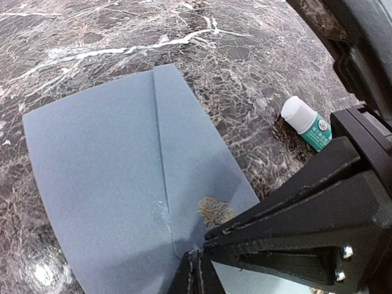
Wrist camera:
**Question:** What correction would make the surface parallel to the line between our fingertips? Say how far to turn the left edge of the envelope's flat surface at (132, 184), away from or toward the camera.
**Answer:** turn it away from the camera by 16 degrees

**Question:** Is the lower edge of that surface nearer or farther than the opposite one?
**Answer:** nearer

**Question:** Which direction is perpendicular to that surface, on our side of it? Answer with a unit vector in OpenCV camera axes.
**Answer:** x=0.28, y=-0.40, z=-0.87

